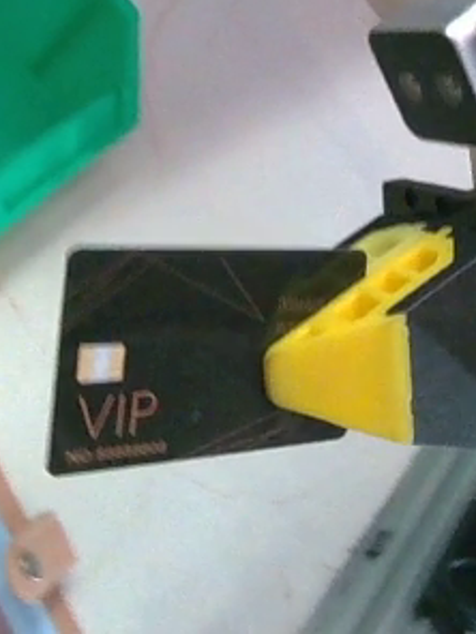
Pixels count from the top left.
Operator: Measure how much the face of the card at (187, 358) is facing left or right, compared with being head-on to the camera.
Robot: right by 26 deg
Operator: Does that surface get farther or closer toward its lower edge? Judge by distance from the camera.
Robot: farther
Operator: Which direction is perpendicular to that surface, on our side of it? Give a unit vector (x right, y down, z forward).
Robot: x=0.47, y=0.22, z=-0.85
